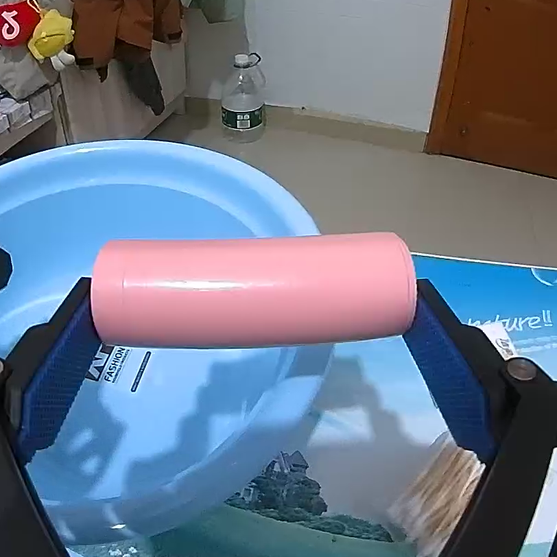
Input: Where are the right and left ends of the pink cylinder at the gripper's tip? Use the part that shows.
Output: (x=415, y=284) and (x=90, y=293)
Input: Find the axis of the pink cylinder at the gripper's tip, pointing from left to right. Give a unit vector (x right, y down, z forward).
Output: (1.00, -0.04, 0.06)
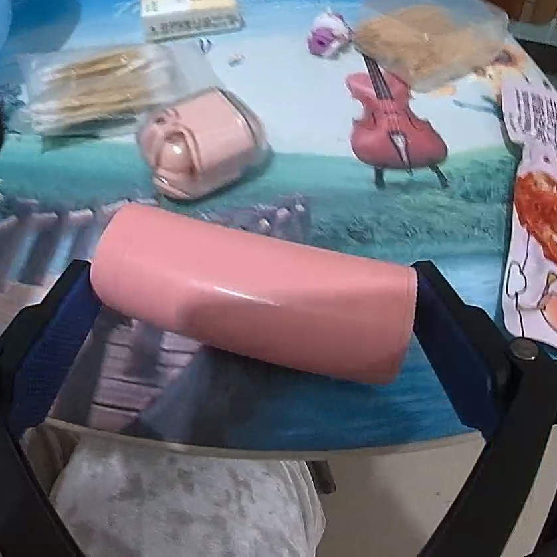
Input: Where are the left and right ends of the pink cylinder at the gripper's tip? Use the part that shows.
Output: (x=98, y=243) and (x=410, y=336)
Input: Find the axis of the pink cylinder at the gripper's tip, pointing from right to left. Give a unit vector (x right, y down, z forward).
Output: (-0.96, -0.27, 0.10)
